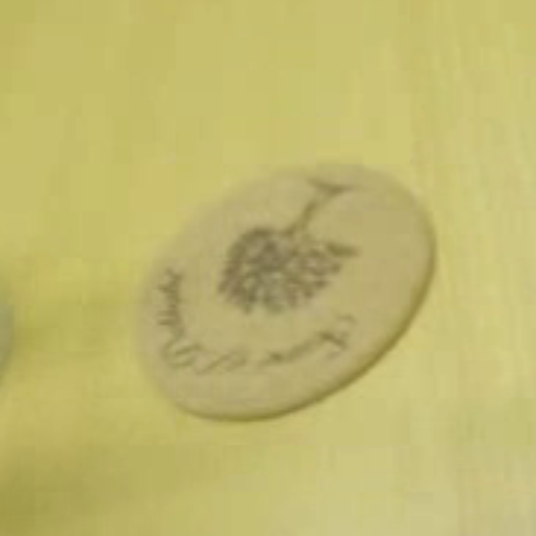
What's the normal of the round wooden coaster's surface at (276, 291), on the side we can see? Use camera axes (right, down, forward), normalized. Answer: (-0.46, -0.56, -0.69)
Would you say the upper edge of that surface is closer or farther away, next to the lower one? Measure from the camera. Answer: Farther away.
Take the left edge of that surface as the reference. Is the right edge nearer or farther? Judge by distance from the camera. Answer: Nearer.
